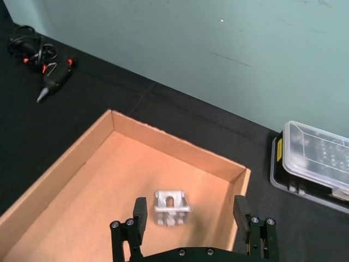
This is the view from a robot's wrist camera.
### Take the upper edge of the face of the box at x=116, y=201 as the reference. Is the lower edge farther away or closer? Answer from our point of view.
Closer

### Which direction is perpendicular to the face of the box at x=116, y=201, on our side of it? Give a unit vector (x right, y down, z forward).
x=0.14, y=-0.65, z=-0.75

